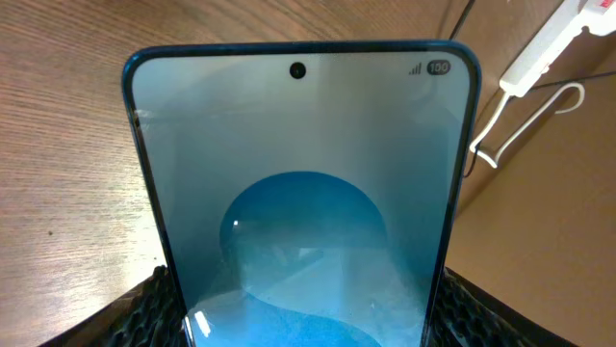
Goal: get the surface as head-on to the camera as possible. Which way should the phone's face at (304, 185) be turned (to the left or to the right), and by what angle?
Turn it 3° right
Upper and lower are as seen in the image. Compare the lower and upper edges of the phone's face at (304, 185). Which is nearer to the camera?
Upper
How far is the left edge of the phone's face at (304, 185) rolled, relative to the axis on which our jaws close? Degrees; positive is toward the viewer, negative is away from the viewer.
-2
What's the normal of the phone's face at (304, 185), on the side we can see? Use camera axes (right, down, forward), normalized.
[-0.03, 0.40, -0.92]
